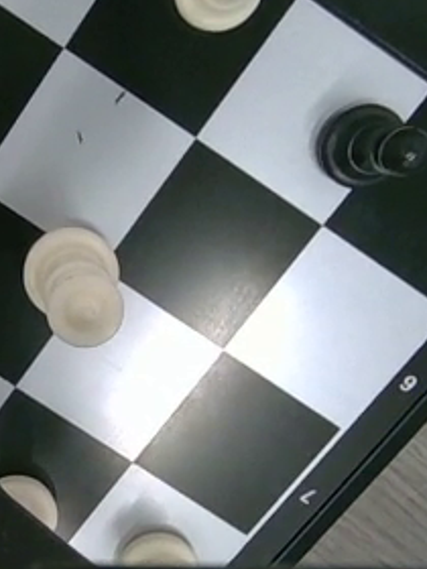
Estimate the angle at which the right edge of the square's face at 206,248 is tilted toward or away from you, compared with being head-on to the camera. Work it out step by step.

Normal (right, down, forward): [0.24, 0.21, -0.95]
Result: 14 degrees away from me

